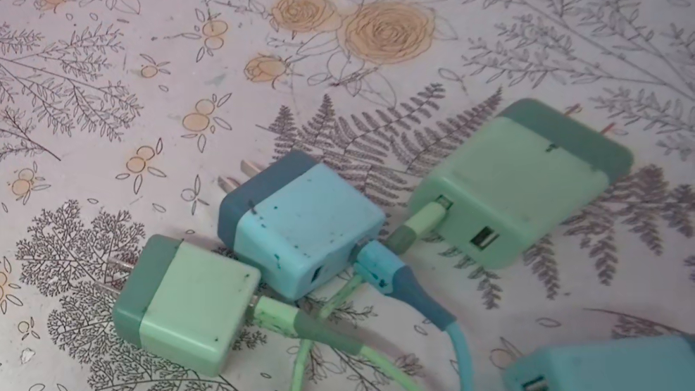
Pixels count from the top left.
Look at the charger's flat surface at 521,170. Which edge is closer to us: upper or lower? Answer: Lower.
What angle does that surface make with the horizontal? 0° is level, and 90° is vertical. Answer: 6 degrees.
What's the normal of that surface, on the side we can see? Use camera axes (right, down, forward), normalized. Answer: (0.21, -0.52, -0.83)
